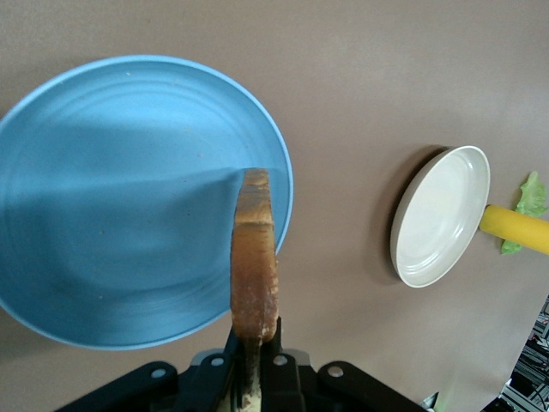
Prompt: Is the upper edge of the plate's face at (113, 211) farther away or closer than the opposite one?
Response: closer

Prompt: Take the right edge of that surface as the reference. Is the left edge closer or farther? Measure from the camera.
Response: closer

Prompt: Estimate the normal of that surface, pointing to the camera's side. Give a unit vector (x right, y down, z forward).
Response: (0.56, 0.31, -0.77)

